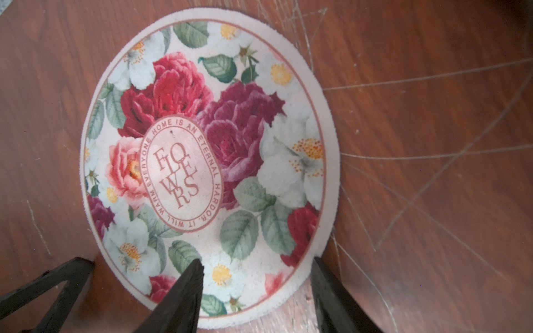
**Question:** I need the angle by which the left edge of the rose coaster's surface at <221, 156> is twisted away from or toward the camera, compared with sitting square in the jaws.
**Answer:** away from the camera by 16°

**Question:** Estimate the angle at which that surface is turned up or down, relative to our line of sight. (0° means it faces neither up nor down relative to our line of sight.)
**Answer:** 0°

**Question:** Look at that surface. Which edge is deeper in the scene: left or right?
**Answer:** the left edge

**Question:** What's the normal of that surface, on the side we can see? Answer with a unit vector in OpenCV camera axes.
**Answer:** (-0.25, 0.05, -0.97)

